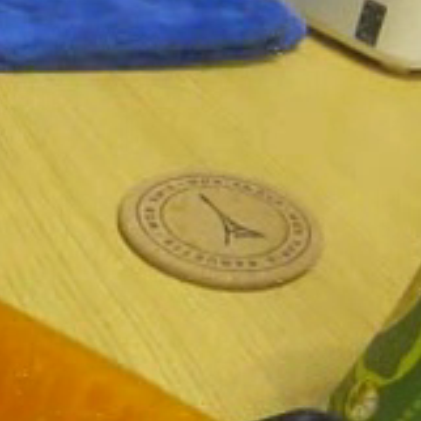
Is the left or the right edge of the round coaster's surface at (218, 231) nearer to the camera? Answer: Left
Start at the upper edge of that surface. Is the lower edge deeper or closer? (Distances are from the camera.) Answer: Closer
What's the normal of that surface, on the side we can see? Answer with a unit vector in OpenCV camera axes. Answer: [0.24, -0.80, -0.54]
